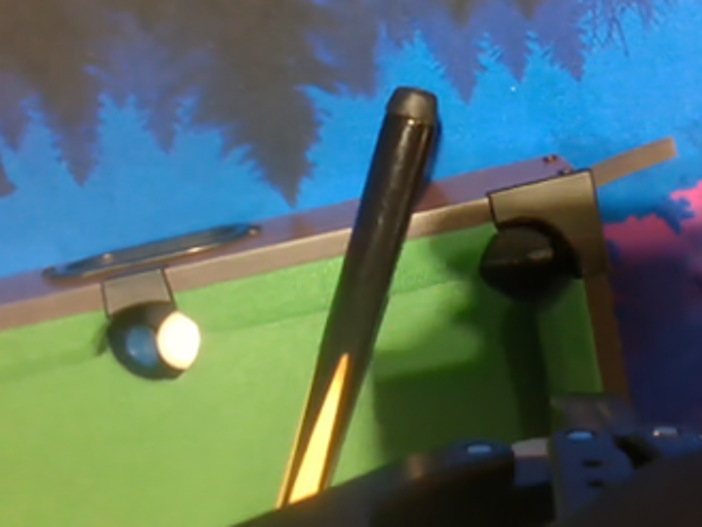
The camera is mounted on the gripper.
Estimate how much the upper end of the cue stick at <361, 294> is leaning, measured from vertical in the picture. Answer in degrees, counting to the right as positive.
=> 16
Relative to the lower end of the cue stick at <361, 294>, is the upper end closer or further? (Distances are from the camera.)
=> closer
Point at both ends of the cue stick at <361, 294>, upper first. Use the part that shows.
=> <419, 90> and <300, 512>
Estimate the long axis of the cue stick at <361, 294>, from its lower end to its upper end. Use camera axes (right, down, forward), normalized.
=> [0.26, -0.93, -0.25]
